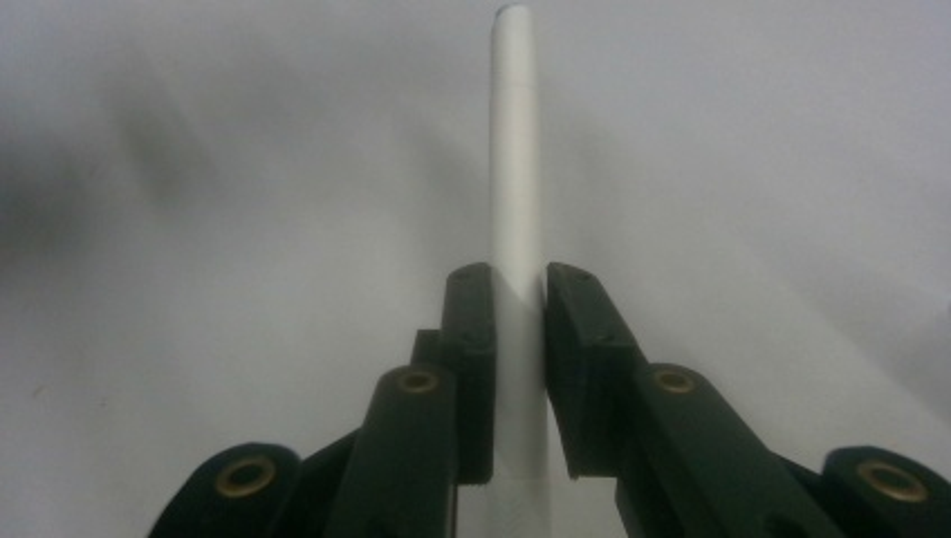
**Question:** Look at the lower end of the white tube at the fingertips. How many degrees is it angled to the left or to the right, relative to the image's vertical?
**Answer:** 1 deg right

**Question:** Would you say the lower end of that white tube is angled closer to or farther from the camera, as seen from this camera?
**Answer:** Closer

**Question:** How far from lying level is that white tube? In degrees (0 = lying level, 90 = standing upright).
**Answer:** 11 deg

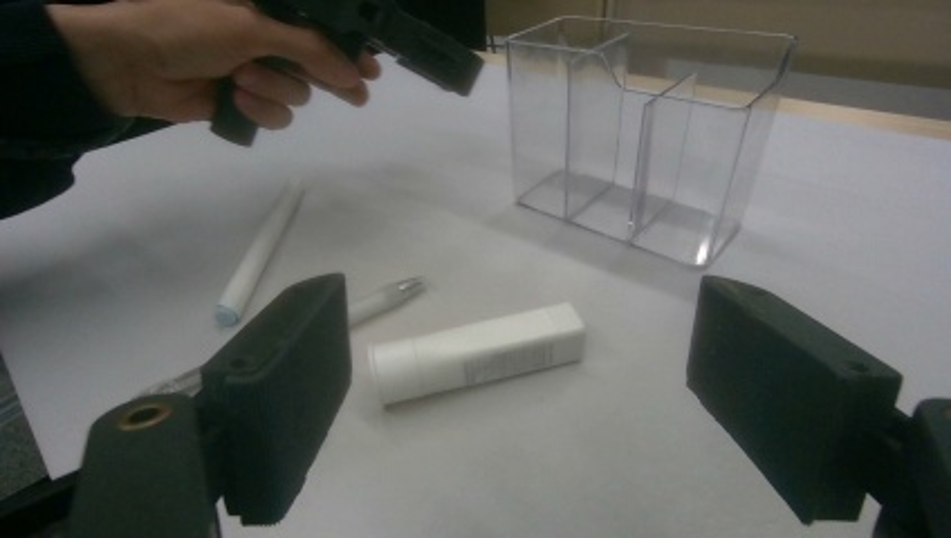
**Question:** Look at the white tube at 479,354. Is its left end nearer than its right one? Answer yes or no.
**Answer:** Yes

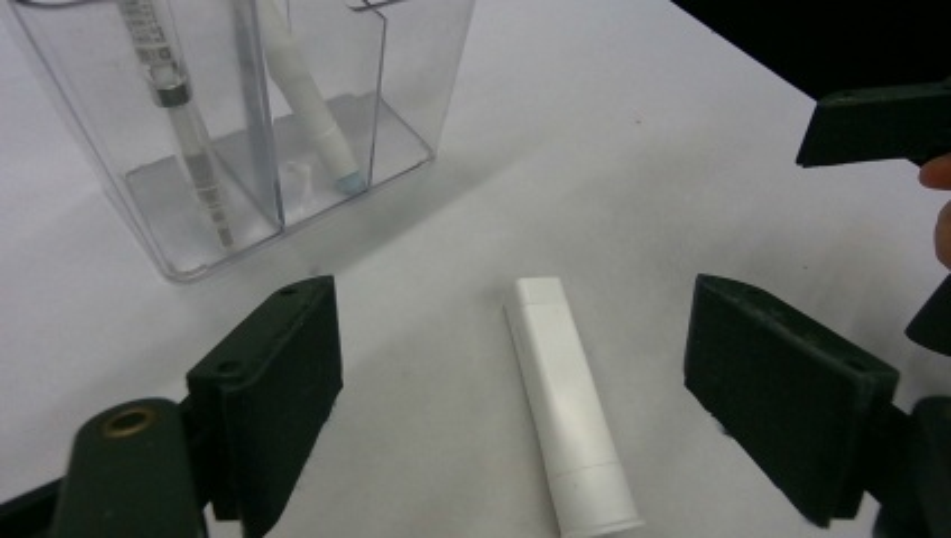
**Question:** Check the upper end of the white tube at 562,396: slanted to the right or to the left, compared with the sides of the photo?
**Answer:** Left

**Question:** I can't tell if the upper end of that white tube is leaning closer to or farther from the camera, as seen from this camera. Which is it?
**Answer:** Farther

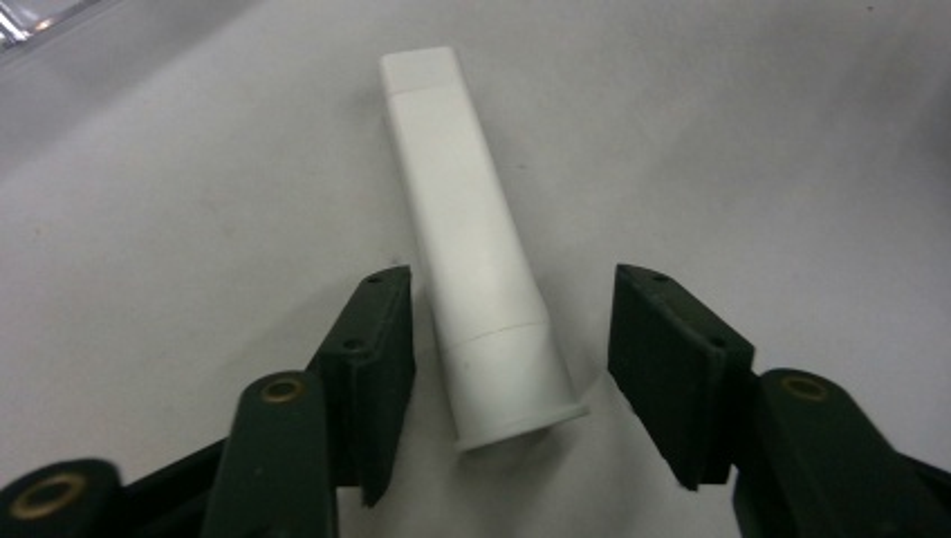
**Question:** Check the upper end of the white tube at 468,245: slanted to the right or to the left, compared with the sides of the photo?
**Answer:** Left

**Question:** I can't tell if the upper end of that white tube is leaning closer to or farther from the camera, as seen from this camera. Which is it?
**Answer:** Farther

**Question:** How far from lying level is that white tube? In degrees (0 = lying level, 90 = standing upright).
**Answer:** 3 deg

